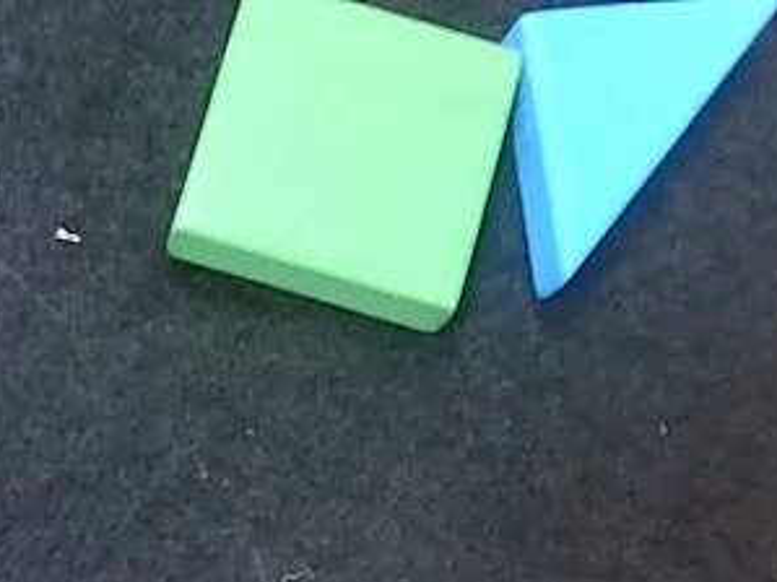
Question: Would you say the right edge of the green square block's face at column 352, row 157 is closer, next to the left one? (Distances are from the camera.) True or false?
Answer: False

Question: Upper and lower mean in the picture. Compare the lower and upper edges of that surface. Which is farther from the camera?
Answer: Upper

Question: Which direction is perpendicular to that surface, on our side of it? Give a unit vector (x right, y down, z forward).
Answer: (0.27, -0.35, -0.90)

